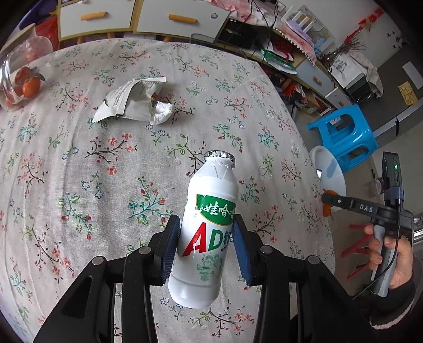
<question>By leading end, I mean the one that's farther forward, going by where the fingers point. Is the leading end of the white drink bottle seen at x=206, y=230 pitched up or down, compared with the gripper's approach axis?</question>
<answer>up</answer>
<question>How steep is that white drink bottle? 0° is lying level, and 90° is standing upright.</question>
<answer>12 deg</answer>
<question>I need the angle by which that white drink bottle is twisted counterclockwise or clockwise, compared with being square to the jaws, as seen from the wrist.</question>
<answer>13 deg clockwise</answer>
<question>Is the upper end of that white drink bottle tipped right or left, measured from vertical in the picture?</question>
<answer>right</answer>
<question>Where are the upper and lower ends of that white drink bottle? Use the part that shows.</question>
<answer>x=222, y=151 and x=188, y=307</answer>
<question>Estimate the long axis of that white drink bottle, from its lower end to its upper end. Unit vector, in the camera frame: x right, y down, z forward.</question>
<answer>[0.20, -0.95, 0.24]</answer>
